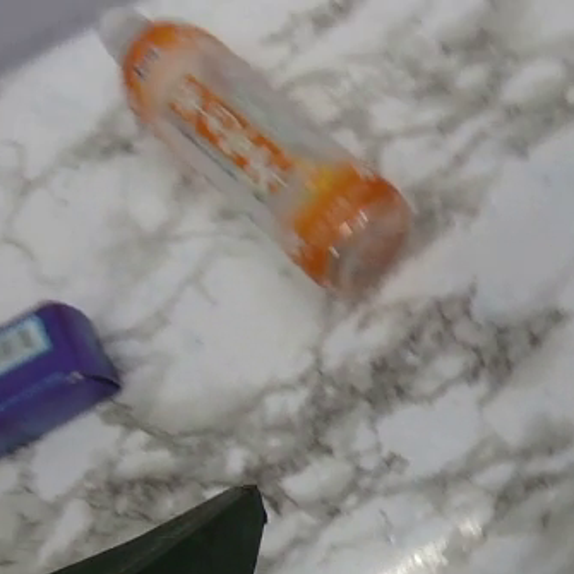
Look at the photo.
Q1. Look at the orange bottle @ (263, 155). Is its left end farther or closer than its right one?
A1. farther

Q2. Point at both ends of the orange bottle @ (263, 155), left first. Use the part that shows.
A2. (104, 16) and (392, 266)

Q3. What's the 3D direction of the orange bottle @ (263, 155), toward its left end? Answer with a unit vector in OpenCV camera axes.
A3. (-0.64, -0.60, 0.48)

